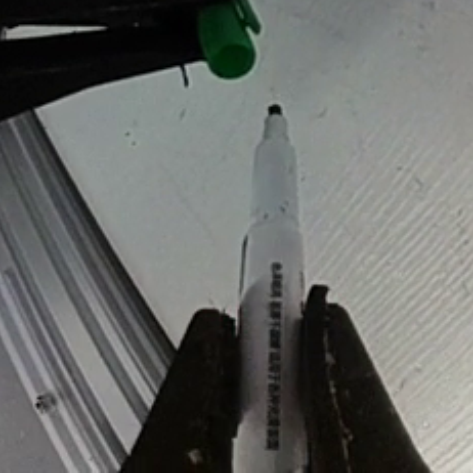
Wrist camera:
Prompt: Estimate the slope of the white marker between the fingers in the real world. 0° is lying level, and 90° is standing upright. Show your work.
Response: Ends: lower (x=267, y=472); upper (x=275, y=105)
Axis, upper to lower (right, down, forward): [-0.06, 0.69, -0.72]
Up: [-0.62, 0.01, -0.78]
Result: 37°

